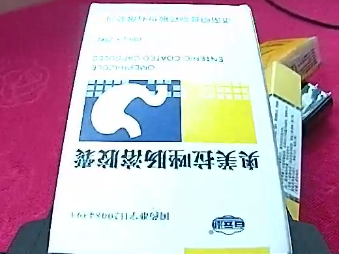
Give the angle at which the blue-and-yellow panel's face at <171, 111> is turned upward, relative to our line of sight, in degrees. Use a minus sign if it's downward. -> 35
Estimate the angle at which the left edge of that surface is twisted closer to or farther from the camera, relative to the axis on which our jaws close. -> 0 degrees
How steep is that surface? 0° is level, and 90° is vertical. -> 13 degrees
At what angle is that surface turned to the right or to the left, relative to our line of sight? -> Right by 2 degrees
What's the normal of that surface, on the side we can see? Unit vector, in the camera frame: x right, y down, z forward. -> x=0.03, y=-0.55, z=-0.84
